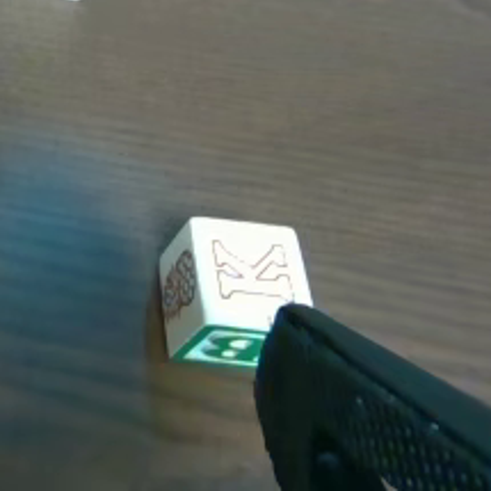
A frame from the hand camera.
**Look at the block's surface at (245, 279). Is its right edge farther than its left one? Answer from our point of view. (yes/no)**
yes

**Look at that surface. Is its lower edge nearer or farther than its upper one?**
nearer

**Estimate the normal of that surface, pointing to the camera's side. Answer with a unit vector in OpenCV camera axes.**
(0.37, -0.40, -0.84)

